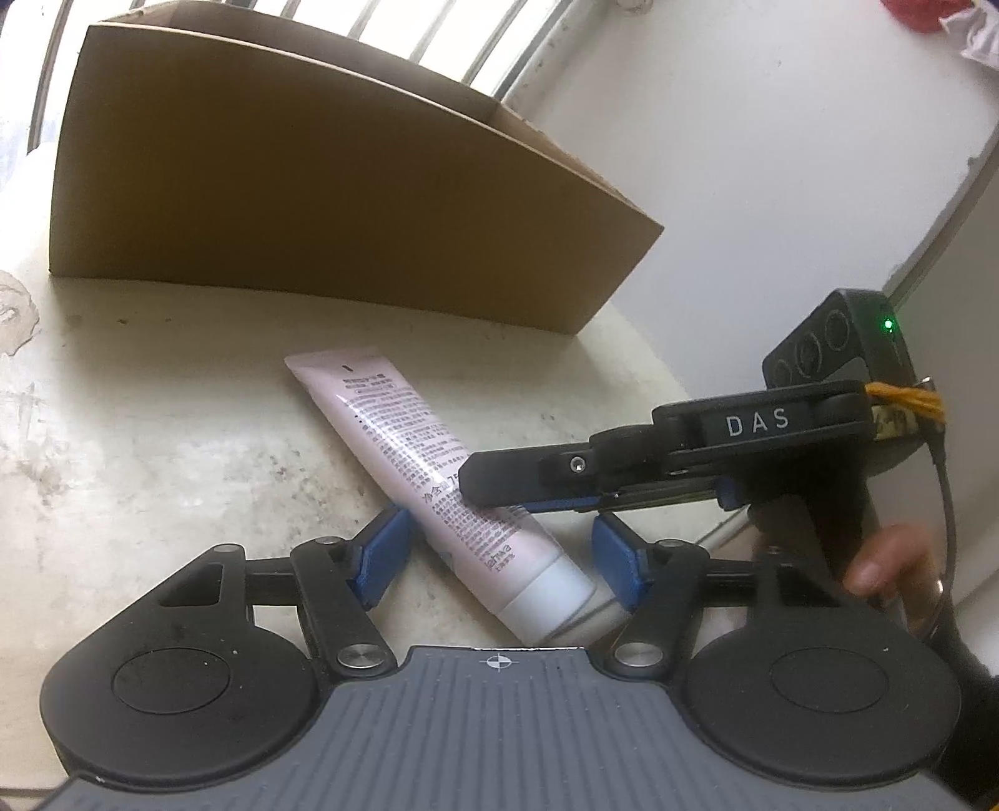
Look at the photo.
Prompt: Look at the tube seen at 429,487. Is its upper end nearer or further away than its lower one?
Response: Further away

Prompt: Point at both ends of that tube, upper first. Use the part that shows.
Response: 305,341 and 562,625

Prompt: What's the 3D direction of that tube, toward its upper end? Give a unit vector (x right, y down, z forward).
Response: [-0.68, -0.65, 0.33]

